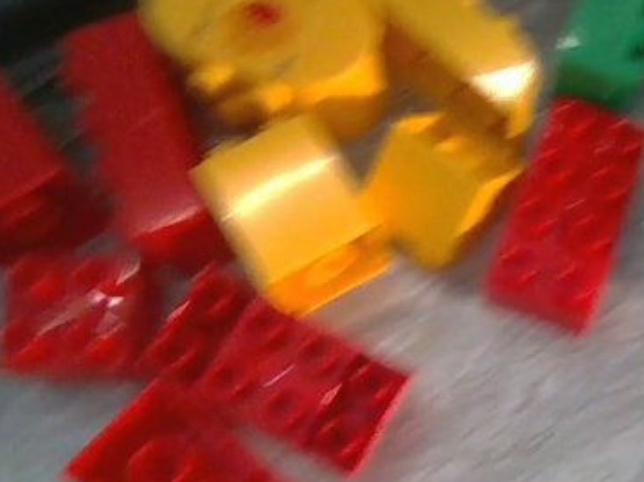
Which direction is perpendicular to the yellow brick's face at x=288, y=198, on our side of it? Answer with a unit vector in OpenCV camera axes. x=-0.20, y=-0.36, z=-0.91
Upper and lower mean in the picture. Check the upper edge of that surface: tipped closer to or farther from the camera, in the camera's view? farther
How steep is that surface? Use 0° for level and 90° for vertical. 1 degree
